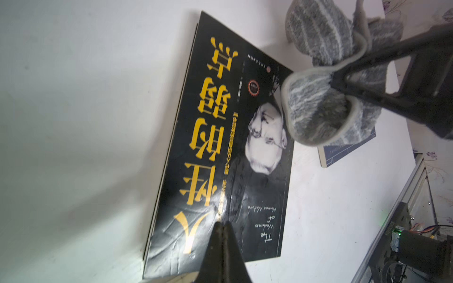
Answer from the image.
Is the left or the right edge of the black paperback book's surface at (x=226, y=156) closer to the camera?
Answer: Left.
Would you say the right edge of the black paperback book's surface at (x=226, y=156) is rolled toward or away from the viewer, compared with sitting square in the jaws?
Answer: Away.
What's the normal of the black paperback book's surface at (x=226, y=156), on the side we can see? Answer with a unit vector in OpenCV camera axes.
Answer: (0.49, -0.02, -0.87)
